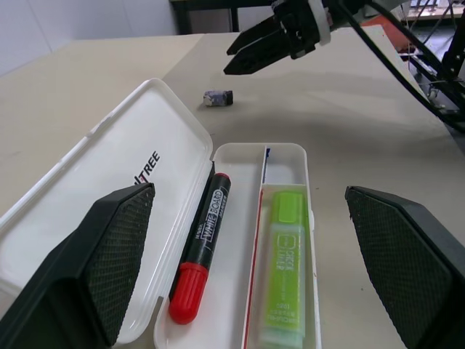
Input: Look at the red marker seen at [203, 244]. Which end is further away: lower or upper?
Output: Upper
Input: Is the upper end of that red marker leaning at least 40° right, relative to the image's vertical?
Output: No
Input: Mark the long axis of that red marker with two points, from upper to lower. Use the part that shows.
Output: [225, 174] and [178, 323]
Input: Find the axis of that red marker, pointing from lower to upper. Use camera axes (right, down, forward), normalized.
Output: x=0.18, y=-0.65, z=0.74
